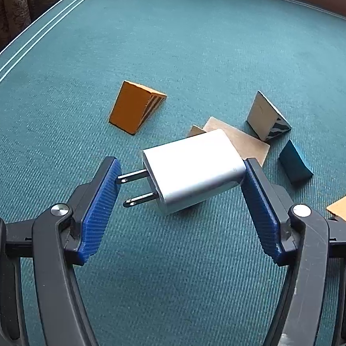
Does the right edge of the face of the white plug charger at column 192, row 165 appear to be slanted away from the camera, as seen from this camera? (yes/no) Yes
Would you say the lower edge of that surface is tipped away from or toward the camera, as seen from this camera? Toward the camera
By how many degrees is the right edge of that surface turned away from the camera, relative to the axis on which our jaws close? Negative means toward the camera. 5
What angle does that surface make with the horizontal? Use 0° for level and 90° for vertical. 1°
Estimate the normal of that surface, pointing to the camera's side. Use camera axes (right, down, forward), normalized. [0.07, -0.44, -0.89]
